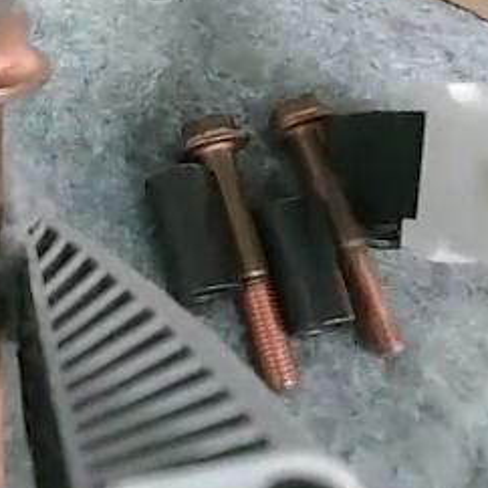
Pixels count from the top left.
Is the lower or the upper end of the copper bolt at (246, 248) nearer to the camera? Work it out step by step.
Ends: lower (285, 391); upper (209, 115)
Axis, upper to lower (right, down, forward): [0.23, 0.96, -0.15]
Result: lower
